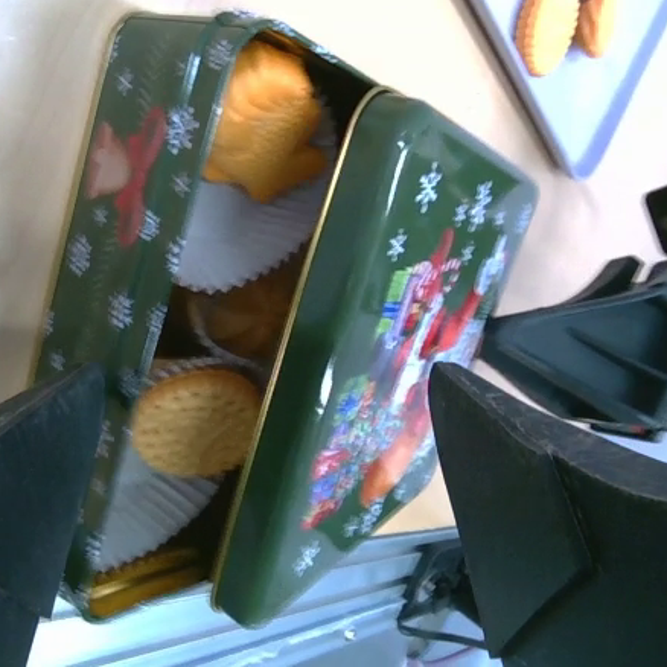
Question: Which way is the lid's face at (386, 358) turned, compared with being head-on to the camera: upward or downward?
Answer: downward

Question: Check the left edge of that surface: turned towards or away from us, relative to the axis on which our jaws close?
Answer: towards us

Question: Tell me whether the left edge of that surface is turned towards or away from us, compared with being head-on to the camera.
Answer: towards us

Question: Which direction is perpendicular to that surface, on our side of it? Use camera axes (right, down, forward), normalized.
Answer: (0.79, 0.37, -0.48)

